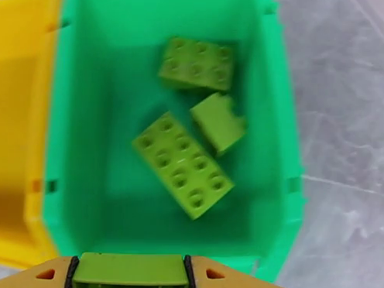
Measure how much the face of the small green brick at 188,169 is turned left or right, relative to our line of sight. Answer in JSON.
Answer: {"direction": "left", "degrees": 3}
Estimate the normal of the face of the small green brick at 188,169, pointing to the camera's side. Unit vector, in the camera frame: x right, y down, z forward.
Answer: (-0.05, -0.18, -0.98)
